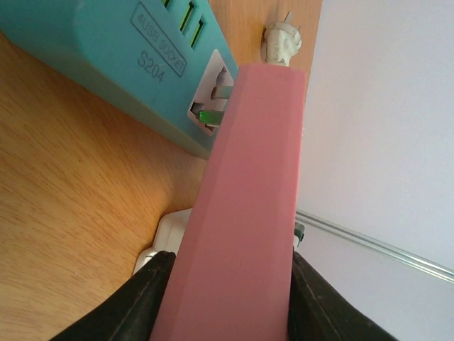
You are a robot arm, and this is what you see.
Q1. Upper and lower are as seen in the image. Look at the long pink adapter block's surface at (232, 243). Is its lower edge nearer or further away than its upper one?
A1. Nearer.

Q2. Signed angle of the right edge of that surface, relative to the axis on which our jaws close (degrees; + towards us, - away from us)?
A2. -3

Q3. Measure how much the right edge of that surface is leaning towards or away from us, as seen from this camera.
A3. 5 degrees away from us.

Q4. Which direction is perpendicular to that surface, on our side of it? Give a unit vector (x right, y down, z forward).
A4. [0.06, -0.57, -0.82]

